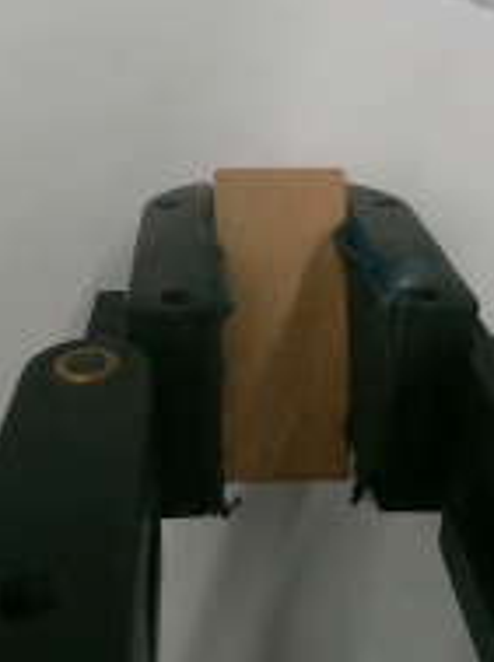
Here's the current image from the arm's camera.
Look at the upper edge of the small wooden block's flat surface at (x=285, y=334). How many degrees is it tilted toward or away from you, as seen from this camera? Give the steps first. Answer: Normal (right, down, forward): x=-0.02, y=0.02, z=-1.00
Result: toward by 2°
